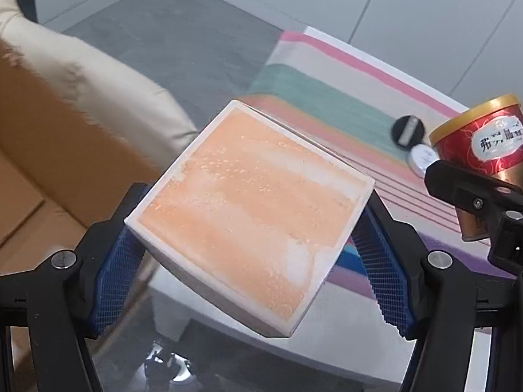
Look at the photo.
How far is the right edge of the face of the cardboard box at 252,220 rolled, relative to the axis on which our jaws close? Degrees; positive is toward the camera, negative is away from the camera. -3
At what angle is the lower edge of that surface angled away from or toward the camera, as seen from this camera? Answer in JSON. {"direction": "toward", "degrees": 16}
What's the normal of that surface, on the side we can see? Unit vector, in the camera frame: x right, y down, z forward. (0.10, -0.34, -0.94)
